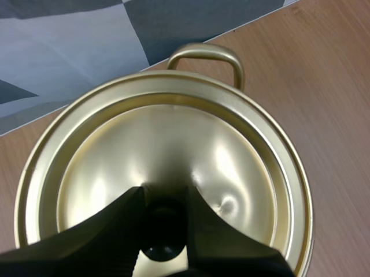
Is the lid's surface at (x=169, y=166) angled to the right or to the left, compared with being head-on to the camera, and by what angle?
4° left
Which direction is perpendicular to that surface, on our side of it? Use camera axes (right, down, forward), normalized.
[-0.01, -0.04, -1.00]
